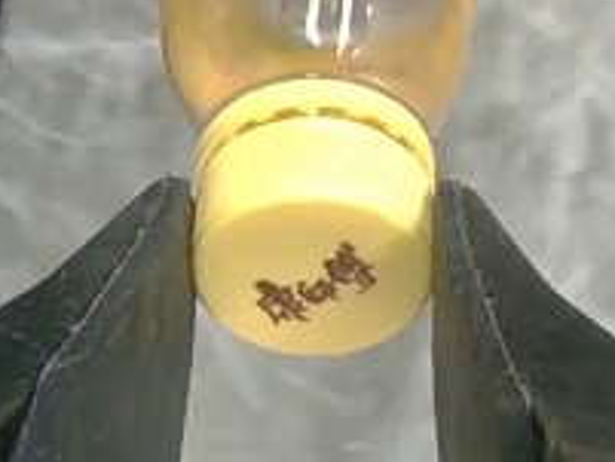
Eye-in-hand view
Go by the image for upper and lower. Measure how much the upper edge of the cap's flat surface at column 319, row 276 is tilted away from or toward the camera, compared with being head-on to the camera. toward the camera by 39°
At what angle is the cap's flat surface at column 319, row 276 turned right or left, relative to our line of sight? right by 1°
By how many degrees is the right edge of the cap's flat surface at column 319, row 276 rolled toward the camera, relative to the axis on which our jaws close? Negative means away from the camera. -3
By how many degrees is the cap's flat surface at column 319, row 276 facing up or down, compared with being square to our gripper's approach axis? up by 21°
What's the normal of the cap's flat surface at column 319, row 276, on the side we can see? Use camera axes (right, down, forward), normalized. (0.00, 0.60, -0.80)
